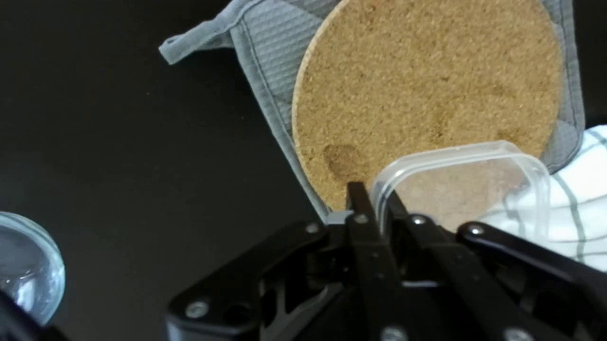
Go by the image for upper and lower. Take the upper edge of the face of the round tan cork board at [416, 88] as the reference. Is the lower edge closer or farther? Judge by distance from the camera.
Farther
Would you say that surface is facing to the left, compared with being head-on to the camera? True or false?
False
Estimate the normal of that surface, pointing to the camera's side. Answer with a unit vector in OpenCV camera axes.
[0.13, 0.35, -0.93]
